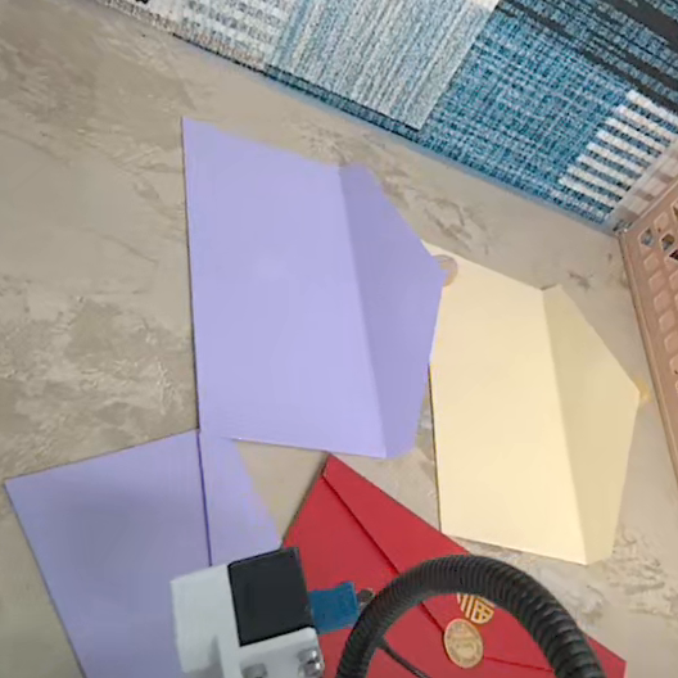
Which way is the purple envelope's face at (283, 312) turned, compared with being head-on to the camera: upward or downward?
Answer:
up
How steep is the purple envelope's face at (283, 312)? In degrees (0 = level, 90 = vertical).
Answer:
0 degrees
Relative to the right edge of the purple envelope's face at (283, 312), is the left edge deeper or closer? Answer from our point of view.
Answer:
closer
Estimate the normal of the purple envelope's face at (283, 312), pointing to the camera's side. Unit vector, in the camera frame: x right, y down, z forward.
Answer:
(0.42, -0.57, -0.71)
